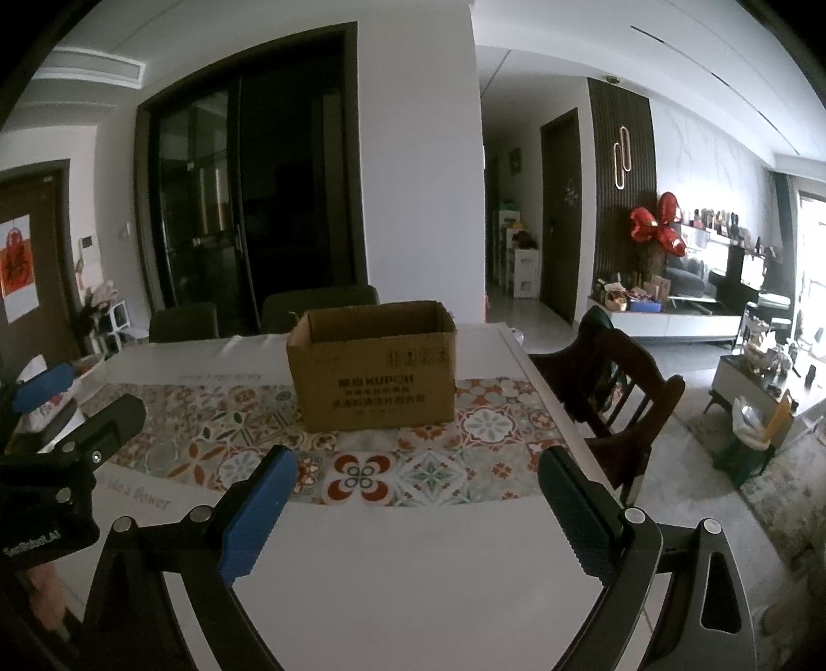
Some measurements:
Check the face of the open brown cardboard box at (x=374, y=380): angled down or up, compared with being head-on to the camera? down
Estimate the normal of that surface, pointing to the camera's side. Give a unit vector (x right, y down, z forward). (0.08, 0.40, -0.91)
